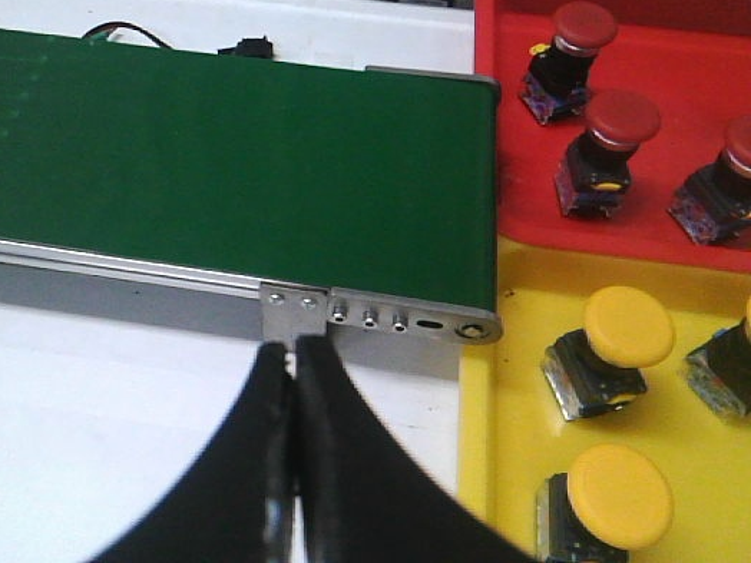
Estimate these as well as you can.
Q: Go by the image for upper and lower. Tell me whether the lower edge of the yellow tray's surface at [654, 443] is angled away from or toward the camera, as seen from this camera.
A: Toward the camera
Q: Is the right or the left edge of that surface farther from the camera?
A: The right edge
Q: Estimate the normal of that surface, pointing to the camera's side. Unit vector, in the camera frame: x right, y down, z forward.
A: [0.09, -0.49, -0.87]
